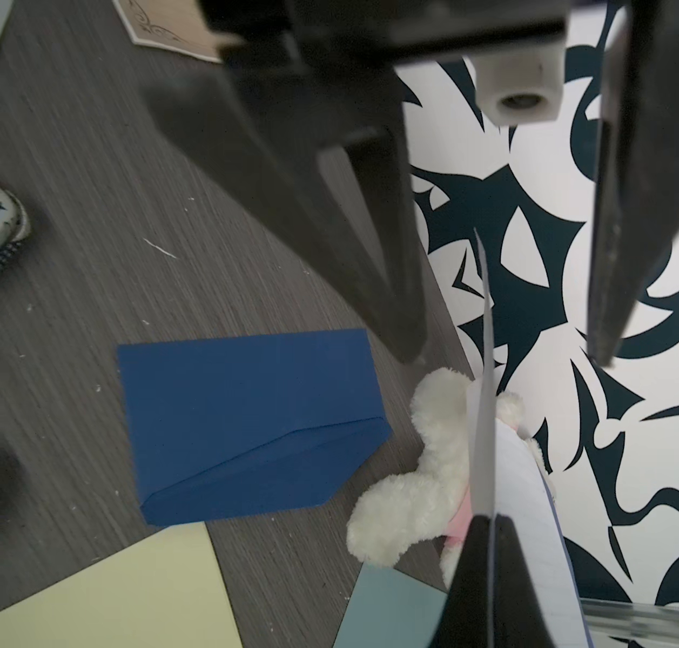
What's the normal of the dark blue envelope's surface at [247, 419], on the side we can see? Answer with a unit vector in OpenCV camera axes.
[0.51, -0.29, -0.81]
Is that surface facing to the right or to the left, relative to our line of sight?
to the right
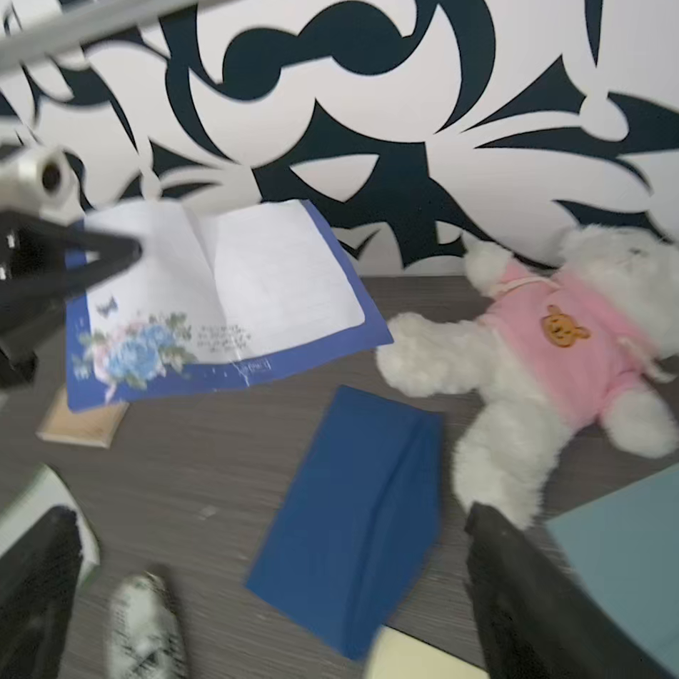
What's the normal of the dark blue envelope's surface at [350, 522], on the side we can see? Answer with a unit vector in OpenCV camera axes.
[-0.25, -0.61, -0.75]
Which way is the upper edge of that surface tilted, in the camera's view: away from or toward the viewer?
away from the viewer
